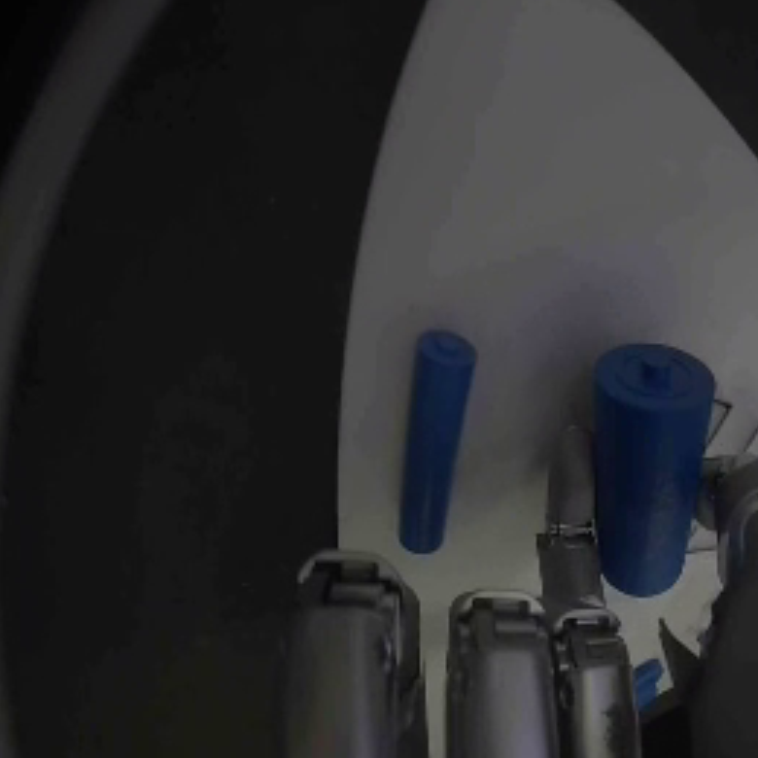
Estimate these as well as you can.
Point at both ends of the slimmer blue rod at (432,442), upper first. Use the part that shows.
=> (451,331) and (420,553)
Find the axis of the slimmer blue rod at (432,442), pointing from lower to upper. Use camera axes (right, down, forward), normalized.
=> (0.09, -0.89, -0.44)
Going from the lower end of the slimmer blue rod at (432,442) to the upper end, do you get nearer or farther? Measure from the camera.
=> Nearer.
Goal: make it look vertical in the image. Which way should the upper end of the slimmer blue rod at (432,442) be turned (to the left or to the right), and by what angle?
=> Turn it left by 8 degrees.
